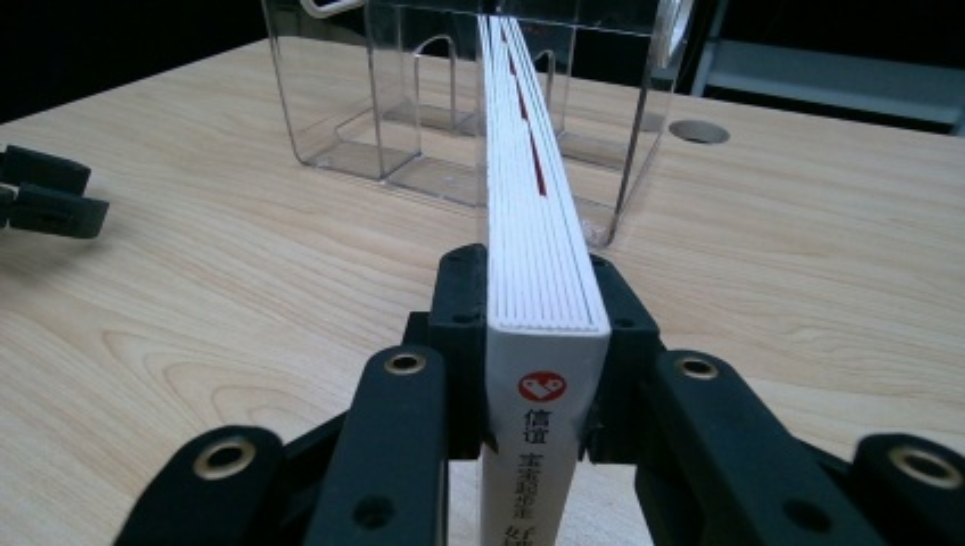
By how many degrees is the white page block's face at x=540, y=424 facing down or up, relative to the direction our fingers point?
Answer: 15 degrees down
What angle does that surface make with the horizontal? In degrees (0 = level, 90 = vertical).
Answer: 83 degrees
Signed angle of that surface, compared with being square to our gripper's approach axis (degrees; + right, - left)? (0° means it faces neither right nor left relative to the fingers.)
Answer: 1
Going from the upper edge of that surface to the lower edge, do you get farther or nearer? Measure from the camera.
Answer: farther
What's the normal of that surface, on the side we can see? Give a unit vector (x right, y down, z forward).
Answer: (0.02, 0.54, -0.84)
